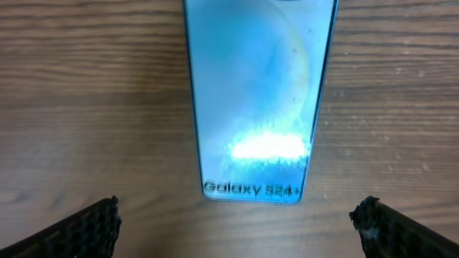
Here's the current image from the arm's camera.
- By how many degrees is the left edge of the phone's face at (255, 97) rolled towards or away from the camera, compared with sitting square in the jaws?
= 6 degrees away
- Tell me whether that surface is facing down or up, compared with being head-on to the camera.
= Down
